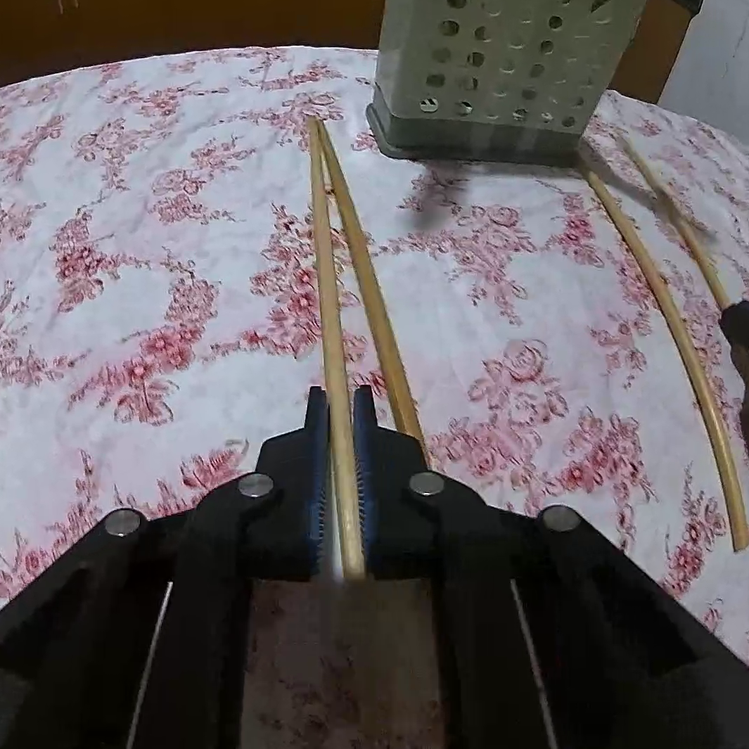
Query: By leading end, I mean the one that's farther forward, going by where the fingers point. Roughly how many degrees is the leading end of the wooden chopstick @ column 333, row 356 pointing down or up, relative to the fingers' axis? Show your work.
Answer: Ends: upper column 313, row 130; lower column 355, row 580
Axis, lower to upper (right, down, forward): (-0.13, -0.87, 0.47)
Fingers: (-0.08, -0.44, 0.89)
Result: up by 35 degrees
